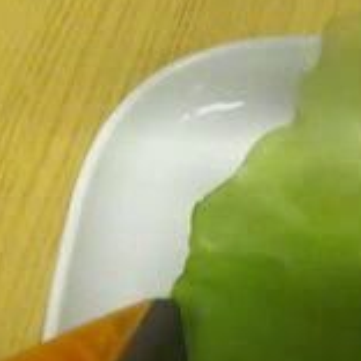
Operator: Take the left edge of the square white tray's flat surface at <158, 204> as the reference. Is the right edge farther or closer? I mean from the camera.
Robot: closer
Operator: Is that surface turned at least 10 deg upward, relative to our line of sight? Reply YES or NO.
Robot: YES
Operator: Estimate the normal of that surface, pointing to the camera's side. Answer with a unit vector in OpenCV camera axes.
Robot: [-0.26, -0.40, -0.88]
